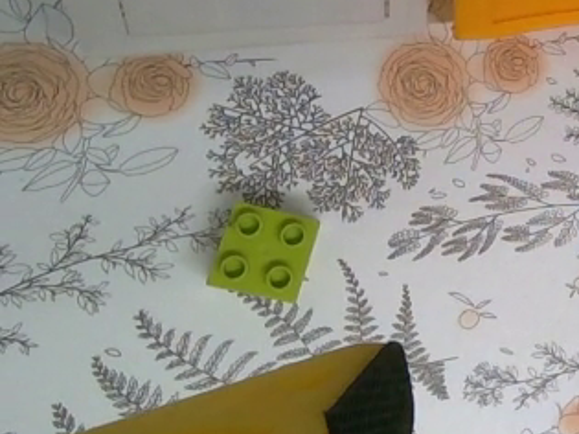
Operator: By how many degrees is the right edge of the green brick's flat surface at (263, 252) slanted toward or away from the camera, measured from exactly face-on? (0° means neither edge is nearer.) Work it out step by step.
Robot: Normal (right, down, forward): x=-0.03, y=-0.09, z=-1.00
Result: 3 deg toward the camera.
